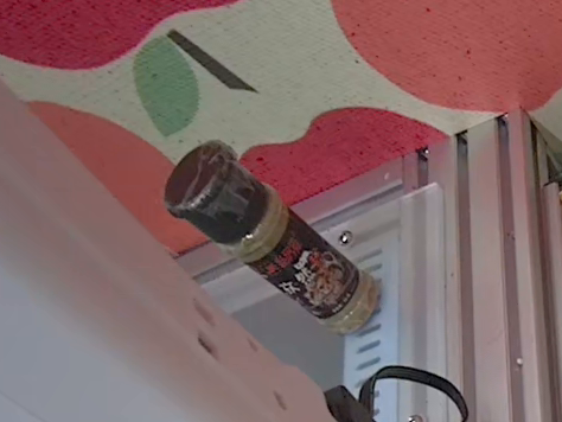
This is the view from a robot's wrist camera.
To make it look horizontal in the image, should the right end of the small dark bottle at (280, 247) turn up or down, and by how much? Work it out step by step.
Ends: right (369, 319); left (177, 163)
Result: Turn it 39 deg up
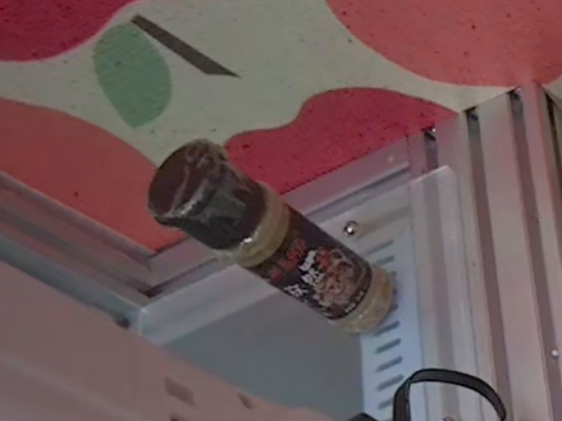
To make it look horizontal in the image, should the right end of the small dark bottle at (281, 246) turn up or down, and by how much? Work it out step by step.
Ends: right (386, 315); left (159, 166)
Result: Turn it 33 deg up
